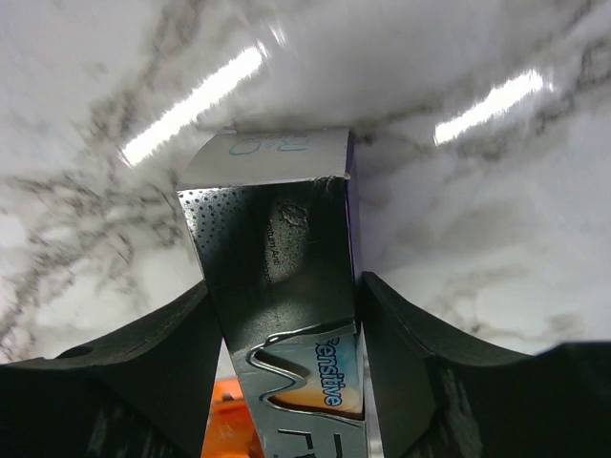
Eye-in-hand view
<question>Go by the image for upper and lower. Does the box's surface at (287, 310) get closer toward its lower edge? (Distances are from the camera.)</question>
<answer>No.</answer>
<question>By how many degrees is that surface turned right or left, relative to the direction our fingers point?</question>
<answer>6 degrees left.</answer>
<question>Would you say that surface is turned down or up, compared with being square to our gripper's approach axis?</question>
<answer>Up.</answer>
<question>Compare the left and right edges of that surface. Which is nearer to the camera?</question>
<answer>Right.</answer>
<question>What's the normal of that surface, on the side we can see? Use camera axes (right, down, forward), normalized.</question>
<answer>(-0.11, 0.49, -0.87)</answer>
